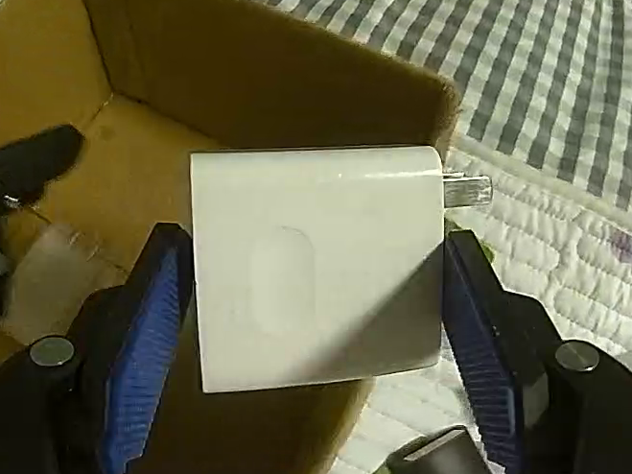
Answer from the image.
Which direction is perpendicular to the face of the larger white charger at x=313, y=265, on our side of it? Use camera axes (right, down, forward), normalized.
x=0.08, y=0.13, z=-0.99

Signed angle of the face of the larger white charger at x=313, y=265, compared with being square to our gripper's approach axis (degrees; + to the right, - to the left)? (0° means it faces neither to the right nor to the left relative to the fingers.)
4

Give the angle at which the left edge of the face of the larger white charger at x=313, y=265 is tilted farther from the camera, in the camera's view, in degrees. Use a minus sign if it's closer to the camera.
-4

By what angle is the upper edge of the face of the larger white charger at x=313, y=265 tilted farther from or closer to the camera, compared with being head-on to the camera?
10 deg closer

